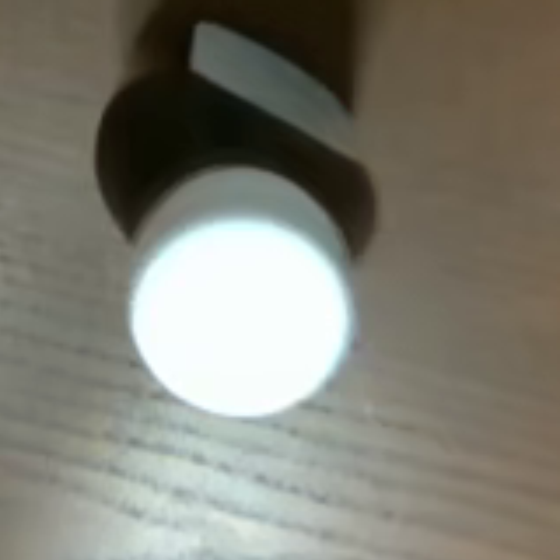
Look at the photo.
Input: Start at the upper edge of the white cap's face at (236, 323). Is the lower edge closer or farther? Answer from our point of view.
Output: farther
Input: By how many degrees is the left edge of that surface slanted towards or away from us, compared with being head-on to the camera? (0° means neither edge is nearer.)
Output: 1° towards us
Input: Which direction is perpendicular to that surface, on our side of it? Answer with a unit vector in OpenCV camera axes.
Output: x=0.05, y=0.43, z=-0.90
